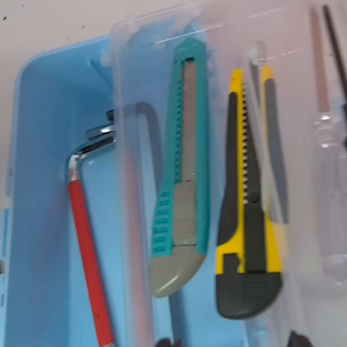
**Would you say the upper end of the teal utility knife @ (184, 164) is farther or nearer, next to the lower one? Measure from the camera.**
Farther.

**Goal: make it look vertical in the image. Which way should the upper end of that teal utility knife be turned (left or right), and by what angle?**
Turn it 3 degrees left.

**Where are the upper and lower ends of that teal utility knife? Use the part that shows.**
(192, 37) and (176, 298)

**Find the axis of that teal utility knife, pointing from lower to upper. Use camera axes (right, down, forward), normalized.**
[0.06, -0.92, 0.39]

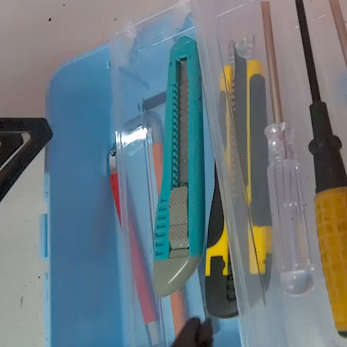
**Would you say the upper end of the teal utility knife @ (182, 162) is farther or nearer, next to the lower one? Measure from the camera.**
Farther.

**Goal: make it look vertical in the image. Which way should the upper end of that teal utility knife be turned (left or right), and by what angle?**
Turn it 2 degrees left.

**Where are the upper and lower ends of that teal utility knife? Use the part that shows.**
(187, 37) and (177, 296)

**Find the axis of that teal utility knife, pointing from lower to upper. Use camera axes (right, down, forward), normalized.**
[0.03, -0.97, 0.25]

